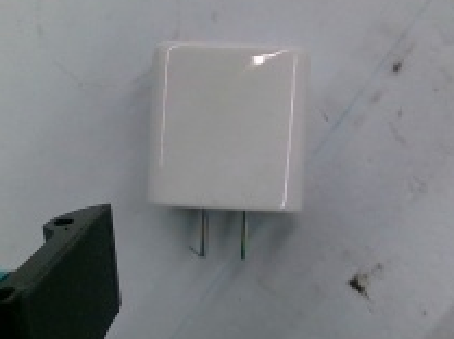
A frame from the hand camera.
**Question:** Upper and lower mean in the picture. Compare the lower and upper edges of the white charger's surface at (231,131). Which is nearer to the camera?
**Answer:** lower

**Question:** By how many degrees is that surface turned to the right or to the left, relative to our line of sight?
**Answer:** 4° left

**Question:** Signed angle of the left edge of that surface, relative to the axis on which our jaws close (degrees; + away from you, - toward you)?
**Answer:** 2

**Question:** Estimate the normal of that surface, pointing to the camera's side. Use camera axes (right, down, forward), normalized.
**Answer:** [-0.08, -0.10, -0.99]

